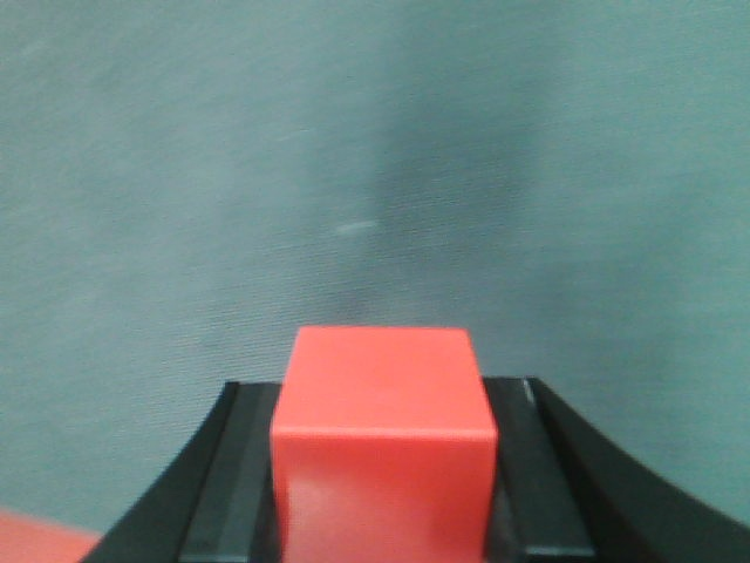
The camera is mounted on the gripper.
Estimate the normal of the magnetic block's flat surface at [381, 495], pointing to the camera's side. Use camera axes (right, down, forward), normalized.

x=0.04, y=0.42, z=-0.91

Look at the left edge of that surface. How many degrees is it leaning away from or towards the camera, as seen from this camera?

towards by 4 degrees

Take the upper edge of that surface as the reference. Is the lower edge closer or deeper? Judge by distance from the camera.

deeper

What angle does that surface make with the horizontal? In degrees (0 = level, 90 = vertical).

24 degrees

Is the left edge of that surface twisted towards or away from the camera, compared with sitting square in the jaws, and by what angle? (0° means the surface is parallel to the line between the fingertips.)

towards by 2 degrees

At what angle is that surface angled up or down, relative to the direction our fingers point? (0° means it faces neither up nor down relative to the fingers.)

down by 2 degrees

